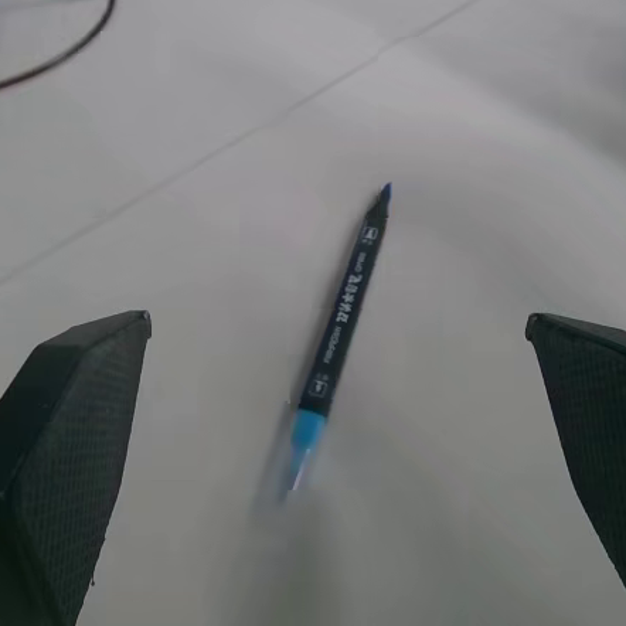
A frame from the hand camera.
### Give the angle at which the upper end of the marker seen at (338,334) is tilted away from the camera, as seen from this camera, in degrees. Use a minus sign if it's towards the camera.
32

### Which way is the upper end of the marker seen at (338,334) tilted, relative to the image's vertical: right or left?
Right.

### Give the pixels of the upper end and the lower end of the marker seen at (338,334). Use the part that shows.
(388,184) and (286,487)

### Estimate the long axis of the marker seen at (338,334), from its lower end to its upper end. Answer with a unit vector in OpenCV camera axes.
x=0.30, y=-0.81, z=0.50

